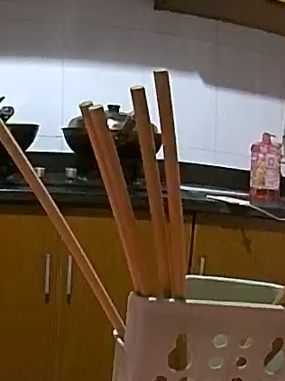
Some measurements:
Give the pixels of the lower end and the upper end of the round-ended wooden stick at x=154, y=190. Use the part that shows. x=167, y=296 and x=135, y=86
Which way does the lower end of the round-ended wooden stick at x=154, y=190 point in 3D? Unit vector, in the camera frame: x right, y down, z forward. [0.13, 0.91, 0.39]
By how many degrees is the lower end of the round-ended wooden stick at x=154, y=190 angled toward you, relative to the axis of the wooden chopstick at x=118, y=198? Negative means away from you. 9
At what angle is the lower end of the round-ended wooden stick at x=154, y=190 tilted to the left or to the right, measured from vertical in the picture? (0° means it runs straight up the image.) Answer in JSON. {"direction": "right", "degrees": 9}
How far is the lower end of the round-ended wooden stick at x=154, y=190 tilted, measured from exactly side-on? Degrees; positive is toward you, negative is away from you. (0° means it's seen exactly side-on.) -24
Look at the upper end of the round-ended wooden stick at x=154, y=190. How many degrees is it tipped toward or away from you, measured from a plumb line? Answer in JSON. {"direction": "toward", "degrees": 21}
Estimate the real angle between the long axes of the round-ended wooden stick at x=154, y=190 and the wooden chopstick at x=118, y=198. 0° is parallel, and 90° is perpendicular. 10 deg
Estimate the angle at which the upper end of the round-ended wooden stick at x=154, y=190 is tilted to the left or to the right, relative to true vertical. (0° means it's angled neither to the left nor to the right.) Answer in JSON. {"direction": "left", "degrees": 12}
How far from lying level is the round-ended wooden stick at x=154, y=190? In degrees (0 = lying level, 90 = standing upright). 66 deg
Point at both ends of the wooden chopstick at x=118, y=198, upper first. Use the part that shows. x=88, y=102 and x=145, y=295
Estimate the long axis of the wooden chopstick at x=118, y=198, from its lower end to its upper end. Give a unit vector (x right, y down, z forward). [-0.20, -0.83, -0.53]
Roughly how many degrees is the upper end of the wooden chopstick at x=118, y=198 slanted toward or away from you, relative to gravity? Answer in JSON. {"direction": "toward", "degrees": 30}
